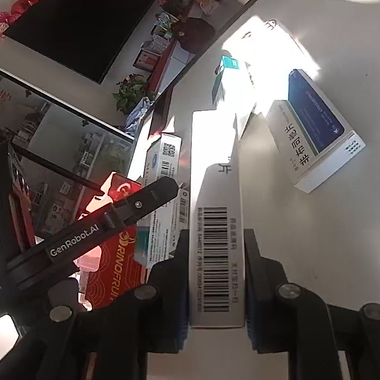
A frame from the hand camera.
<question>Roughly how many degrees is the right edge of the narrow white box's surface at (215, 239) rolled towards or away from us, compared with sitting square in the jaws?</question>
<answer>2° towards.</answer>
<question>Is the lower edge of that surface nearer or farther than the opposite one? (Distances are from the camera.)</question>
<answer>Nearer.</answer>
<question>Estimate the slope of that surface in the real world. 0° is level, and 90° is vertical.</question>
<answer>50°.</answer>
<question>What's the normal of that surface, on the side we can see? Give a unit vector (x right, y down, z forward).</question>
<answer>[-0.12, -0.39, -0.91]</answer>
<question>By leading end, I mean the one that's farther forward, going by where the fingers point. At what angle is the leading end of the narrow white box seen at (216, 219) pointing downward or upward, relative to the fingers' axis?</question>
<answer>47° up.</answer>
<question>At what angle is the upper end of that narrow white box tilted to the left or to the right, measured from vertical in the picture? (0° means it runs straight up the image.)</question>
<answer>2° left.</answer>
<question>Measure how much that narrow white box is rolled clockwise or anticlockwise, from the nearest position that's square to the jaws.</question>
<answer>2° anticlockwise.</answer>
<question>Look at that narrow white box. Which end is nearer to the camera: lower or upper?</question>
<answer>Lower.</answer>
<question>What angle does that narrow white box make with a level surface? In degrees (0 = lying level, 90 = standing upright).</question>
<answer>9°.</answer>
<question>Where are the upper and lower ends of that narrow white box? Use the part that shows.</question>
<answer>(213, 110) and (220, 328)</answer>
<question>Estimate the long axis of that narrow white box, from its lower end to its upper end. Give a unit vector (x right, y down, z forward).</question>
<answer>[0.01, -0.92, 0.39]</answer>
